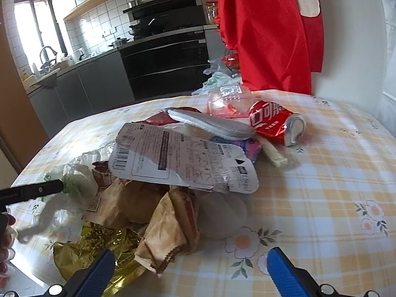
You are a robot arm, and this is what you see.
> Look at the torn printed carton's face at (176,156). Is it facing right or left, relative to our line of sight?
Right.
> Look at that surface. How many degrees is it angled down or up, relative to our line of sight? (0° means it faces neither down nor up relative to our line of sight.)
Up by 56°.
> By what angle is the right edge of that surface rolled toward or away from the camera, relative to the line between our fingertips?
Away from the camera by 20°.
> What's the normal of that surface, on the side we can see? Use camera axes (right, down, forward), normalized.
x=0.37, y=-0.81, z=-0.46
